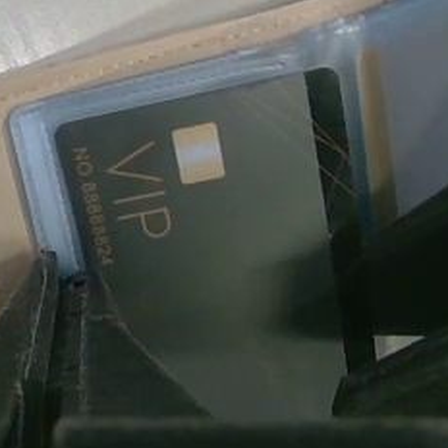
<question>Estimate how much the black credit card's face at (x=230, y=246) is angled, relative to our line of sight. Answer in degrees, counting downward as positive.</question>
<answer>18</answer>
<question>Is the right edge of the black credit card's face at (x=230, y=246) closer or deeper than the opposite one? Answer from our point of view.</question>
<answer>Deeper</answer>
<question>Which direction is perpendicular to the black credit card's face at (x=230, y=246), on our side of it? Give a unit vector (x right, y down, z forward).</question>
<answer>x=0.25, y=0.26, z=-0.93</answer>
